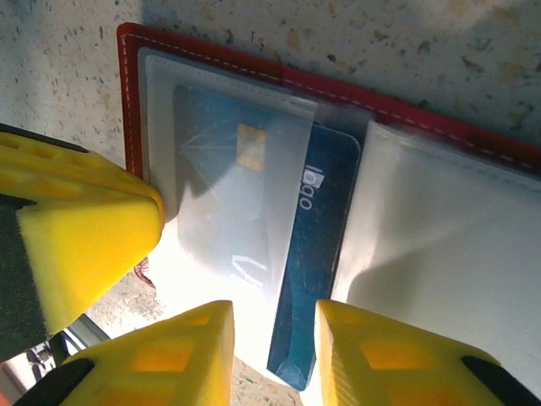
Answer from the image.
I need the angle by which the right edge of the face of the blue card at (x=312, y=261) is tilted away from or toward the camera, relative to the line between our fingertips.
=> toward by 26°
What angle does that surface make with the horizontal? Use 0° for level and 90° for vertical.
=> 10°
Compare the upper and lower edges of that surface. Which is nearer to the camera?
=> upper
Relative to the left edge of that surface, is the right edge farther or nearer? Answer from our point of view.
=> nearer
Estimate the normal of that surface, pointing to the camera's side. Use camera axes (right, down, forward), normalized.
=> [-0.45, 0.39, -0.80]
